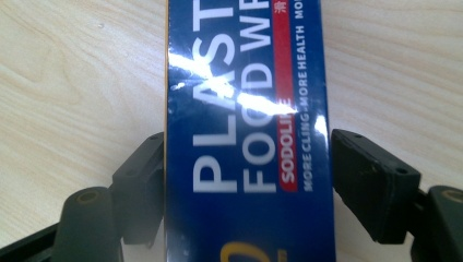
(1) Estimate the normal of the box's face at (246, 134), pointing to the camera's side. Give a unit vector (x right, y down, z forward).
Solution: (-0.14, -0.13, -0.98)
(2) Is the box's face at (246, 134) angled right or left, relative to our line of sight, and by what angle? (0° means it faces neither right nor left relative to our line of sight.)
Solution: 5 degrees left
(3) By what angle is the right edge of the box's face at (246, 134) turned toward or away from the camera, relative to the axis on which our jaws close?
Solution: 8 degrees toward
